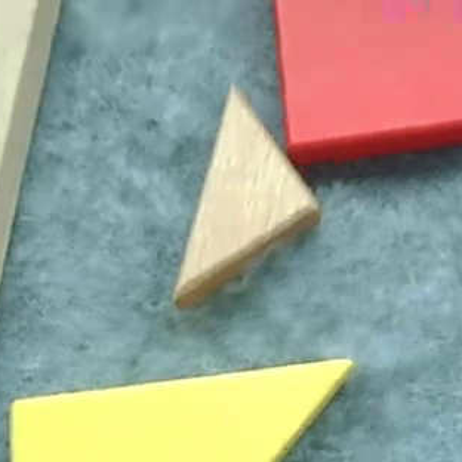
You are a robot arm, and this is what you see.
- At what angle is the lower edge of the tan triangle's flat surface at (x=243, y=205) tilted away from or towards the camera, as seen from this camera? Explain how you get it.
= Normal (right, down, forward): (-0.23, -0.39, -0.89)
Result: 26° towards
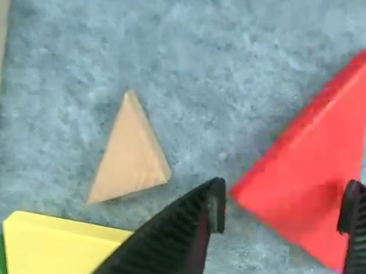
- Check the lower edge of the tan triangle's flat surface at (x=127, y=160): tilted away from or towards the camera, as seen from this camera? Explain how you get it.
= Normal (right, down, forward): (-0.21, 0.37, -0.91)
Result: away
